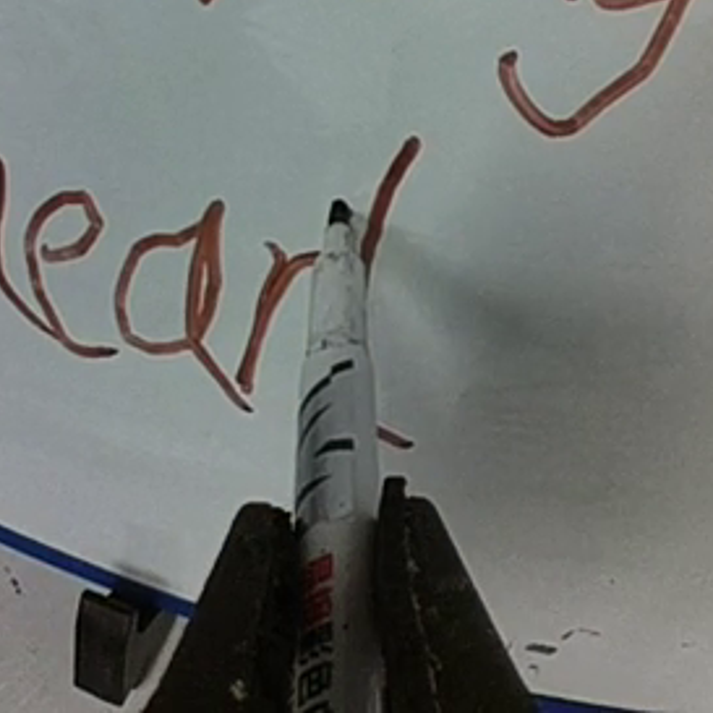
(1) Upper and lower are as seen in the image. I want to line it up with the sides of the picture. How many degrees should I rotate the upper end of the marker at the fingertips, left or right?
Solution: 0°
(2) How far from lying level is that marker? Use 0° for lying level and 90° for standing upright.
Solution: 23°
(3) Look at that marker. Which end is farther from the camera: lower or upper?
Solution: upper
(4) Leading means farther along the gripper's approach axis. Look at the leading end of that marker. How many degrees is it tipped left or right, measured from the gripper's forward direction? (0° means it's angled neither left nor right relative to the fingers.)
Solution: right by 1°
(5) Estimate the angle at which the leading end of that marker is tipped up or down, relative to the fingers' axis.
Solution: down by 2°
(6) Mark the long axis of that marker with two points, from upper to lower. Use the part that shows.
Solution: (338, 202) and (335, 712)
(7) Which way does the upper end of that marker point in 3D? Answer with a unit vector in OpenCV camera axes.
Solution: [-0.01, -0.66, 0.75]
